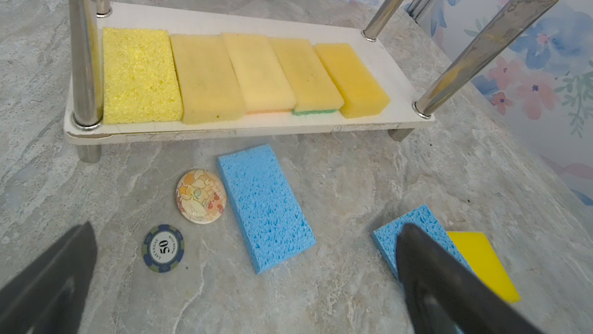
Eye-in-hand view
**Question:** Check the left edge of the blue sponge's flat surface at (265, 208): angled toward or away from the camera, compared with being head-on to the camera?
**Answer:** toward

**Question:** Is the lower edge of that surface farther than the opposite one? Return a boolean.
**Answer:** false

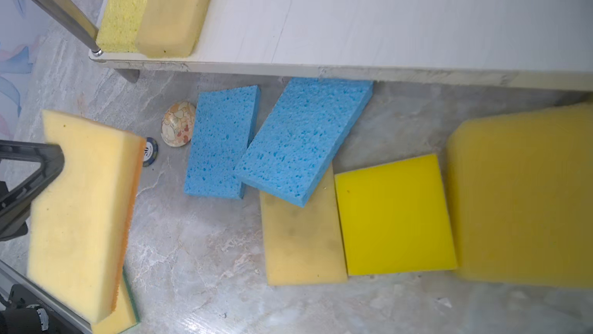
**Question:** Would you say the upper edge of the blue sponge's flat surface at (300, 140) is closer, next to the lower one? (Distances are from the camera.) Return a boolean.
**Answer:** false

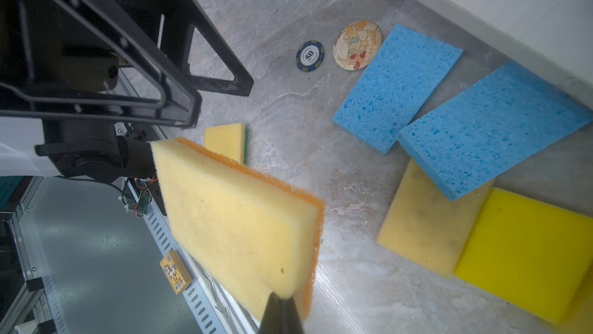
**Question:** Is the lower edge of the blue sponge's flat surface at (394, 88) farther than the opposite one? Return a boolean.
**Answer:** false

